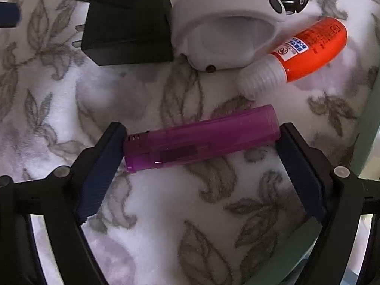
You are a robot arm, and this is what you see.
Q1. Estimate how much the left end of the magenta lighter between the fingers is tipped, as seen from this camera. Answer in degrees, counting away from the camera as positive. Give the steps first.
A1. Ends: left (124, 156); right (277, 120)
Axis, right to left (right, down, forward): x=-0.97, y=0.22, z=0.06
Result: 1

